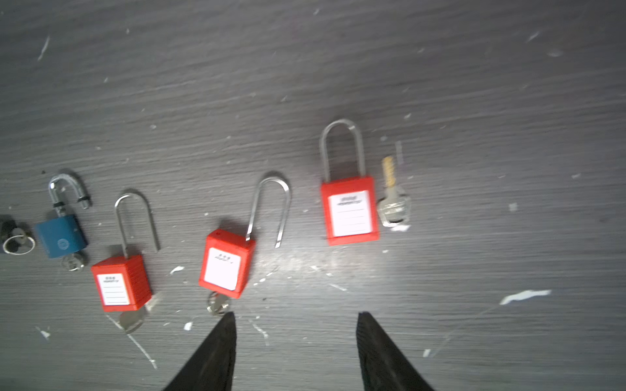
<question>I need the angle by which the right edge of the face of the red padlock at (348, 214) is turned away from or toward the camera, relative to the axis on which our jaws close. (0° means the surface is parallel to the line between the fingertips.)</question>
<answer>toward by 8 deg</answer>
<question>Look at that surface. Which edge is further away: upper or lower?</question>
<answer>lower</answer>
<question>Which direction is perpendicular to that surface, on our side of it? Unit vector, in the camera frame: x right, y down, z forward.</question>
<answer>[-0.08, 0.20, -0.98]</answer>
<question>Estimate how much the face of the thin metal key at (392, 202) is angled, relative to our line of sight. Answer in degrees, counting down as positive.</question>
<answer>13</answer>
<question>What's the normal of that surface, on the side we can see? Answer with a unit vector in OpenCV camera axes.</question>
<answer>[-0.08, 0.19, -0.98]</answer>
